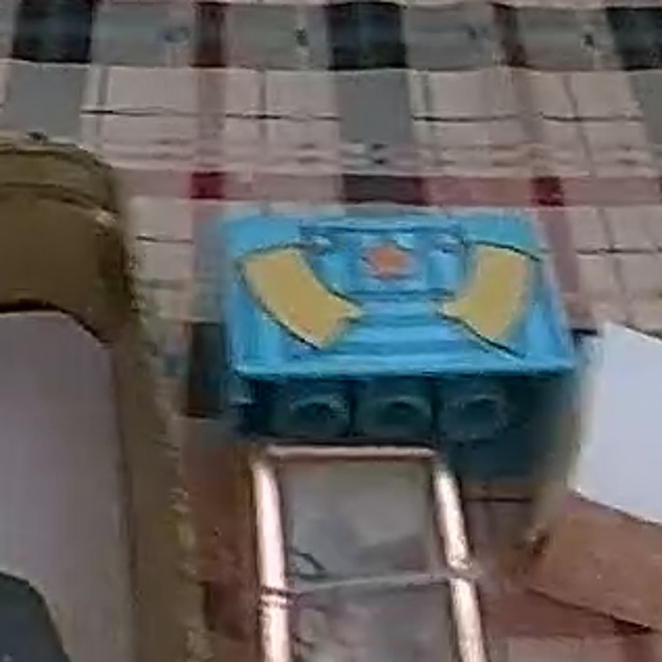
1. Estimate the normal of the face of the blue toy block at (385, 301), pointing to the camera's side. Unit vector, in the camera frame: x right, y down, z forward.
x=0.15, y=-0.67, z=-0.73
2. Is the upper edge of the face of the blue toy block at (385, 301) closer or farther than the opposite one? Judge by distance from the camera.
Farther
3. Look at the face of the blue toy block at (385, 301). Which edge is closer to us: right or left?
The left edge
